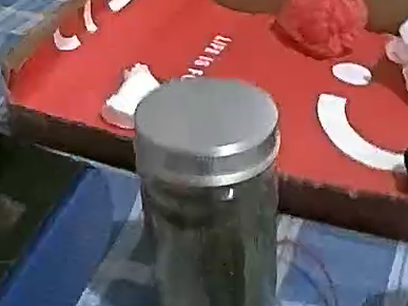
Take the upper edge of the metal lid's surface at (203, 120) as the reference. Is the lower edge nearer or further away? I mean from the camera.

nearer

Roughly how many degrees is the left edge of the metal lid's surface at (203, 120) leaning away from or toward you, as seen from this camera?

away by 3 deg

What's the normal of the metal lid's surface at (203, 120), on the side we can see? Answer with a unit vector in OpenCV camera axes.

x=-0.03, y=-0.81, z=-0.58

